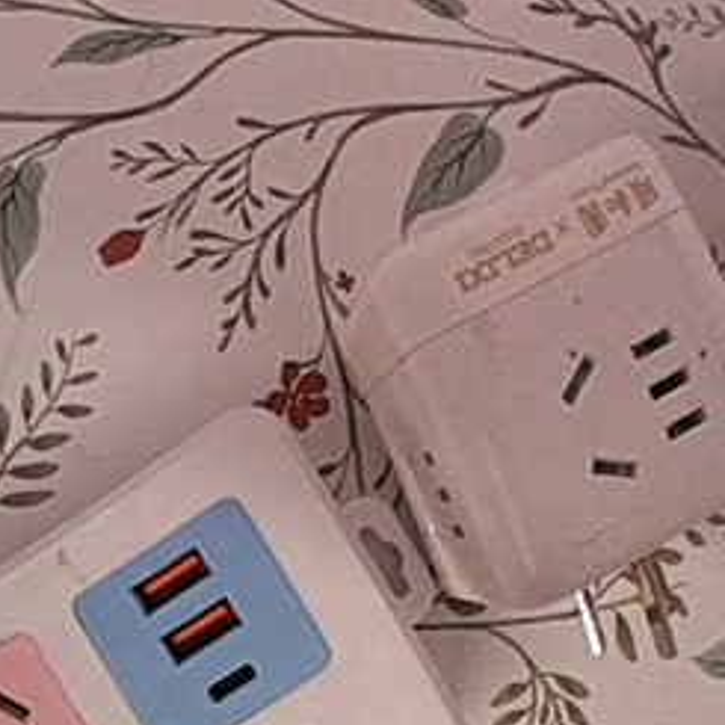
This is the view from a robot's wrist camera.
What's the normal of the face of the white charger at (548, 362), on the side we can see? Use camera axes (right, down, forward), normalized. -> [0.13, -0.15, -0.98]
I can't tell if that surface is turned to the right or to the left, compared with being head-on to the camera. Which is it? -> To the right
